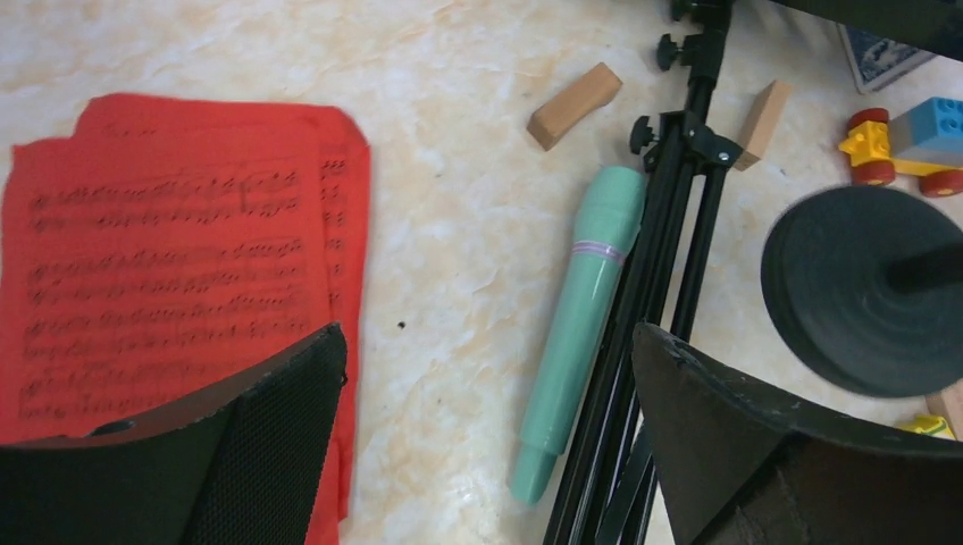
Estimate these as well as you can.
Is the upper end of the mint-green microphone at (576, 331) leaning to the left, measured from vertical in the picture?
No.

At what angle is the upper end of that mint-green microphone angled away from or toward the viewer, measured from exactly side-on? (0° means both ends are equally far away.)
Away from the viewer by 7°.

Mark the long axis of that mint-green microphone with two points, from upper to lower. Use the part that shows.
(625, 167) and (524, 501)

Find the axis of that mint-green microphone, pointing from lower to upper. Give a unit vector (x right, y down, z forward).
[0.32, -0.94, 0.15]

